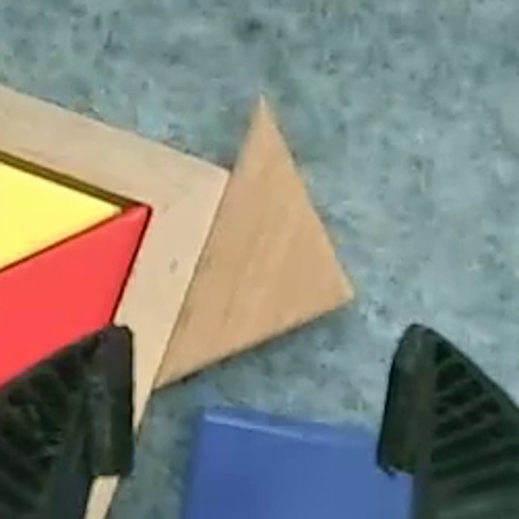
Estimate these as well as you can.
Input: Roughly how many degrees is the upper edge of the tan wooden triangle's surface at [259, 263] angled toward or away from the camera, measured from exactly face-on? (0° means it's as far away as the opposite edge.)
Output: Toward by 4°
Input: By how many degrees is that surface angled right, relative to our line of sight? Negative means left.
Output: 0
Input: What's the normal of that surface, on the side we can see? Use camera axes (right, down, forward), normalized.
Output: [-0.01, 0.06, -1.00]
